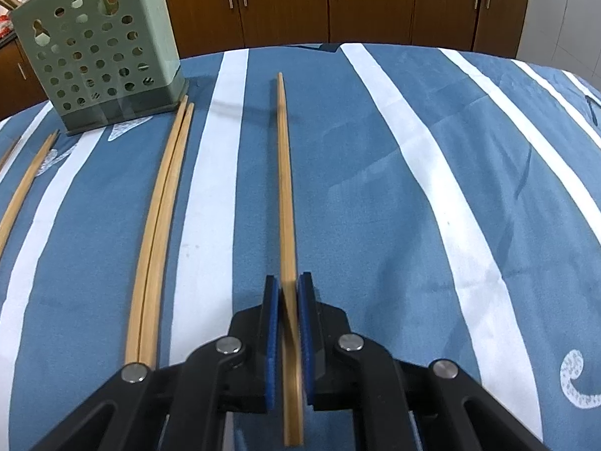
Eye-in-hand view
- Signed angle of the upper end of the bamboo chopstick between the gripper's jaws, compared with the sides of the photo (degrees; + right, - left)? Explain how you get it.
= Ends: upper 280,73; lower 295,446
Result: -2
